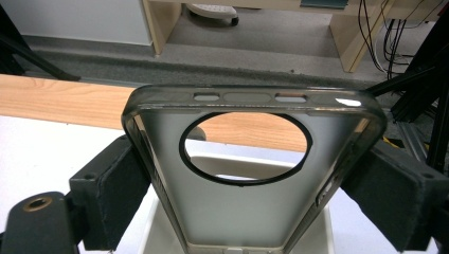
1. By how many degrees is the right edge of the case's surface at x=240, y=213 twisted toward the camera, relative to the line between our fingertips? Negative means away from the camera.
2
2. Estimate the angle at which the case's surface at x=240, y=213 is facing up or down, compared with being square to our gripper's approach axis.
26 degrees down.
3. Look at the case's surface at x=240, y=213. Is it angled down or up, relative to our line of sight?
Down.
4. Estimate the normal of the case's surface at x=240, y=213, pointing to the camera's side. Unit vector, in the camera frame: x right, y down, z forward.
(-0.04, 0.70, -0.72)
